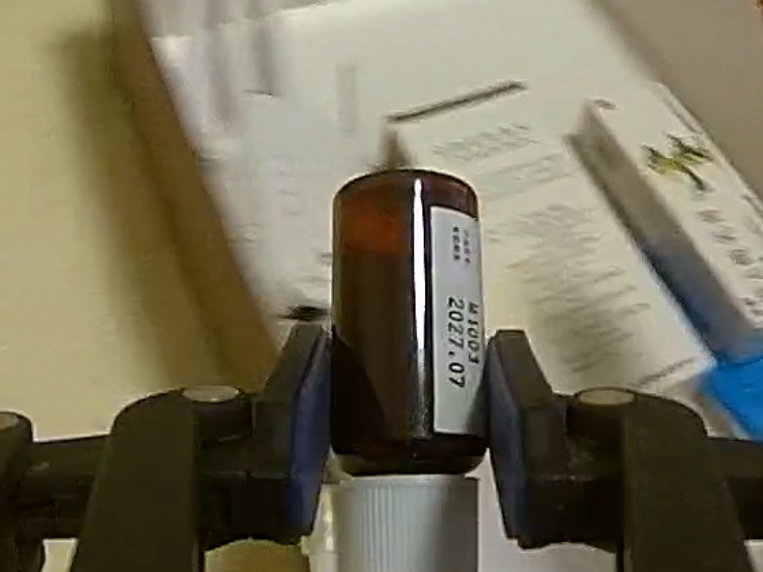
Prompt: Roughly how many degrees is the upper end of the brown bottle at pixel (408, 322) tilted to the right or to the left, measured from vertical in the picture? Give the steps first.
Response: Ends: upper (410, 170); lower (406, 473)
Result: 1 degree right

